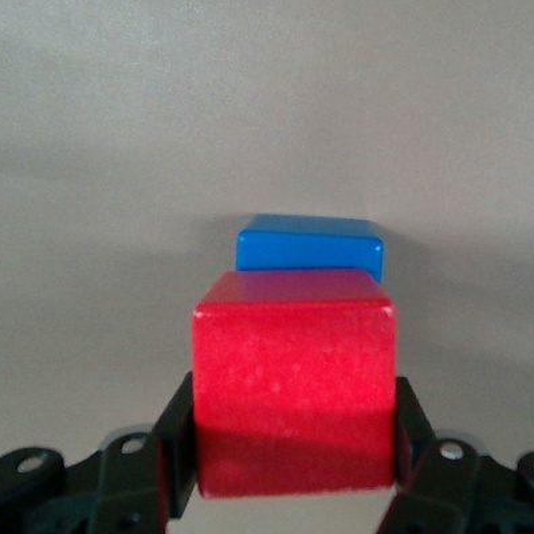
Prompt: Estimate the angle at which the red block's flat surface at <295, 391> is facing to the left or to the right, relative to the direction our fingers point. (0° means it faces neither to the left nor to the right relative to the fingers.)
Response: to the right by 1 degree

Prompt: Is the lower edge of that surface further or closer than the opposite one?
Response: further

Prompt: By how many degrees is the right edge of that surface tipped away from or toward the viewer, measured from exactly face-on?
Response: toward the viewer by 3 degrees

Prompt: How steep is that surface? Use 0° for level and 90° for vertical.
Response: 3 degrees

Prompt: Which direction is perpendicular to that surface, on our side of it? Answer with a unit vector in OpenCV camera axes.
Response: (-0.10, 0.19, -0.98)

